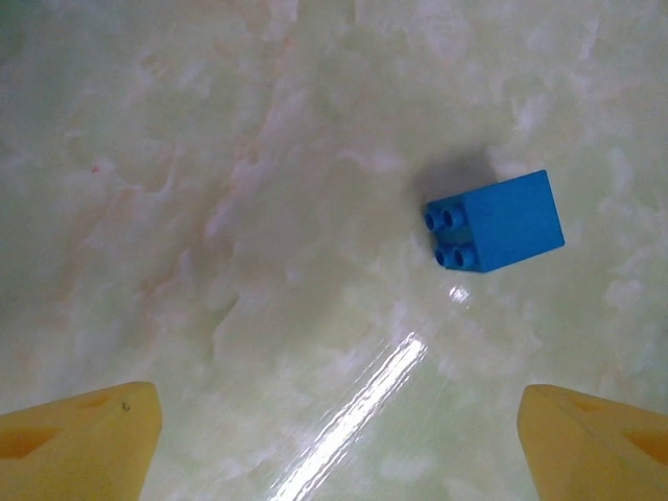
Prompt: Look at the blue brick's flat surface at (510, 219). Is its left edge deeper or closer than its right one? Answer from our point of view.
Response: Closer

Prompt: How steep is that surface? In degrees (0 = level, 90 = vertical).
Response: 2°

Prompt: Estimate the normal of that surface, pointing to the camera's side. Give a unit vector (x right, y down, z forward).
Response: [0.18, 0.01, -0.98]

